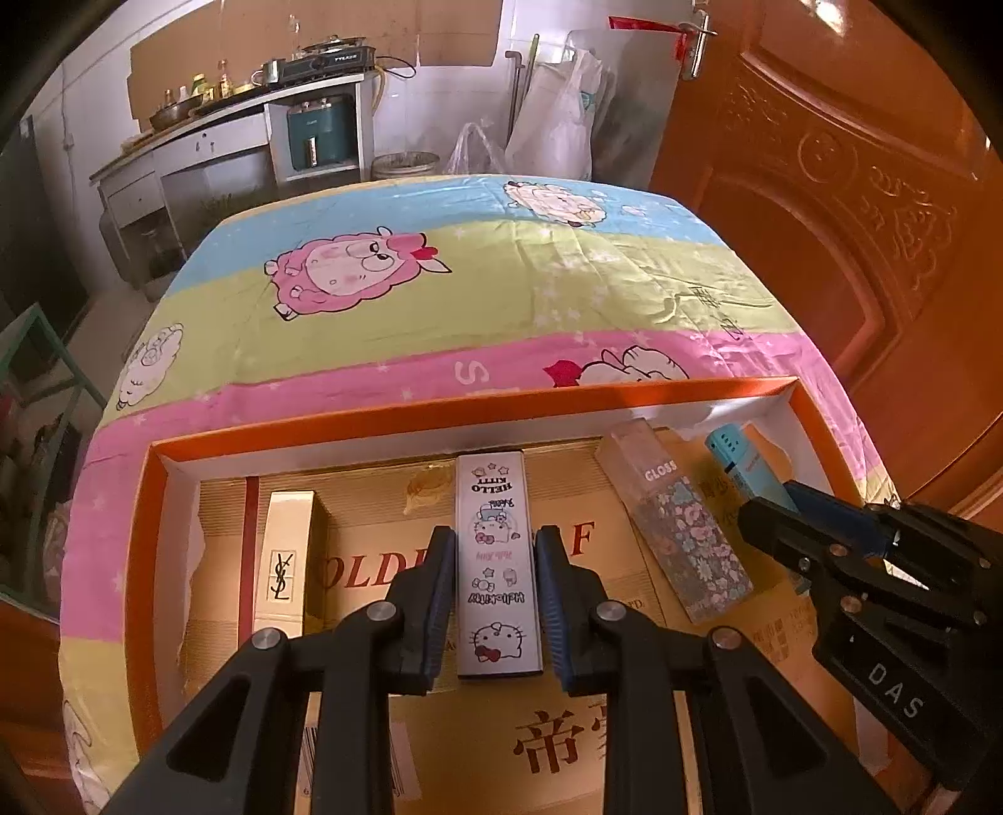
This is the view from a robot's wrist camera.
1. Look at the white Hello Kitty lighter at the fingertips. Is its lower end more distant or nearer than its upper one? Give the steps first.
Ends: lower (505, 676); upper (487, 453)
Axis, upper to lower (right, down, forward): x=0.08, y=0.76, z=-0.64
Result: Nearer
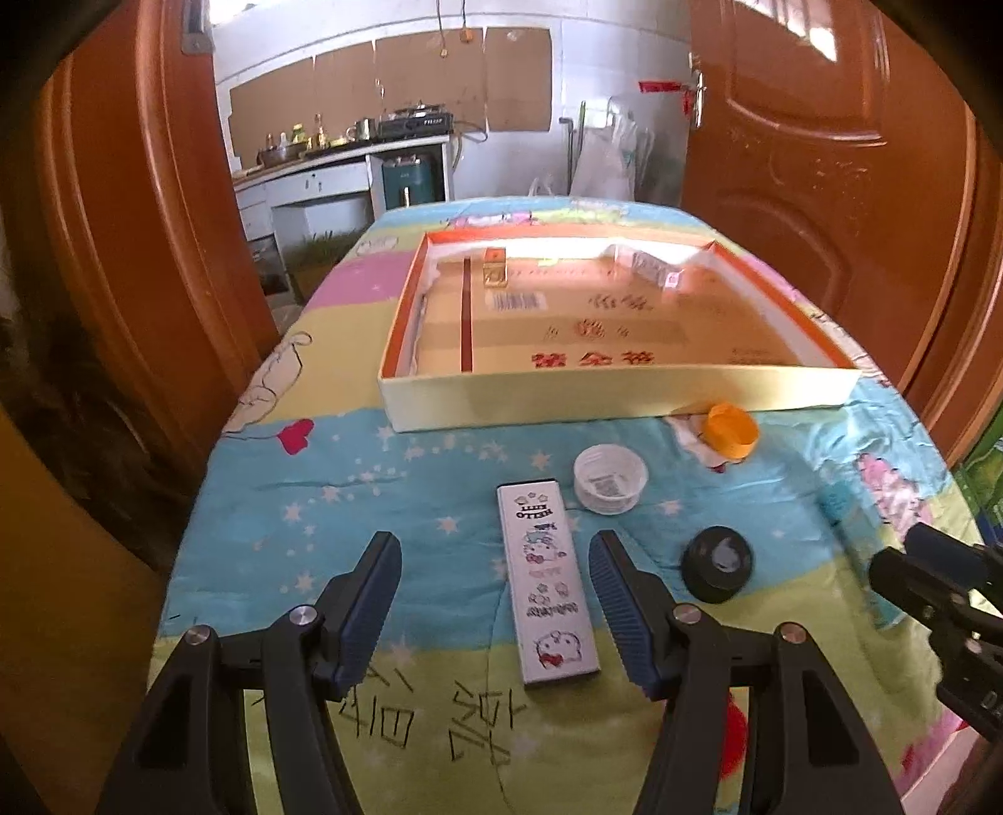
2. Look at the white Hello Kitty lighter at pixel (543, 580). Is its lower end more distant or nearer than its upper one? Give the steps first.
Ends: lower (557, 679); upper (528, 480)
Axis, upper to lower (right, down, forward): x=0.08, y=0.68, z=-0.73
Result: Nearer
